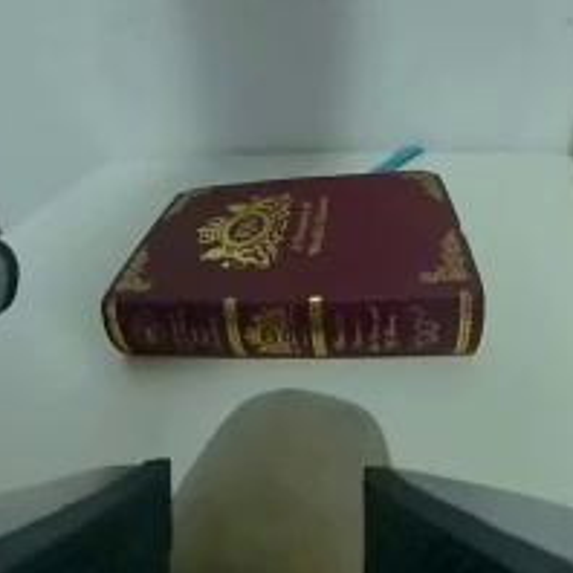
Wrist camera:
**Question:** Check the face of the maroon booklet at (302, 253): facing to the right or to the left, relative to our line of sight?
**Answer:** to the left

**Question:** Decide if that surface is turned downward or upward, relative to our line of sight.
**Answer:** upward

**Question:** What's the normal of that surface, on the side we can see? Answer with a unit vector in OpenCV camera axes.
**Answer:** (-0.15, -0.77, -0.61)

